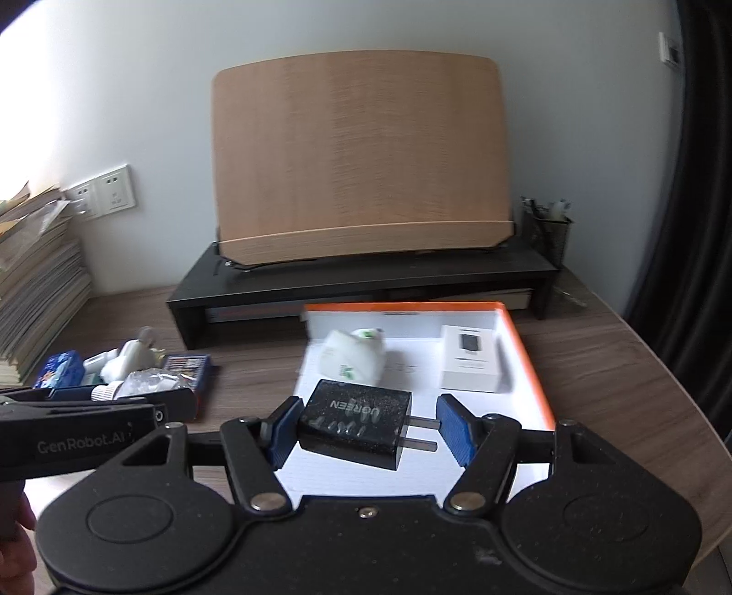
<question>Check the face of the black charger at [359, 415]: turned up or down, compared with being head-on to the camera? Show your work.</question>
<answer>Normal (right, down, forward): x=-0.08, y=-0.81, z=-0.58
Result: Up</answer>
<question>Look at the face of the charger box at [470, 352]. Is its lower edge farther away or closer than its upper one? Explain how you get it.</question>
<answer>Normal (right, down, forward): x=-0.05, y=-0.84, z=-0.54
Result: Closer</answer>
